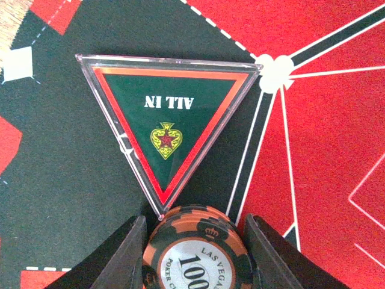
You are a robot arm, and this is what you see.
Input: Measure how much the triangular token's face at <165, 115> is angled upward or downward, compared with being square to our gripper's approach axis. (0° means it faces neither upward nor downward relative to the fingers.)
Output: up by 24 degrees
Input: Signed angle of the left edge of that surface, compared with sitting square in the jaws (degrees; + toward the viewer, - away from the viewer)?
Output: 0
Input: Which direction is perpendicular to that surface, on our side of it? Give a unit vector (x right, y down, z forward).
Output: [-0.01, 0.03, -1.00]
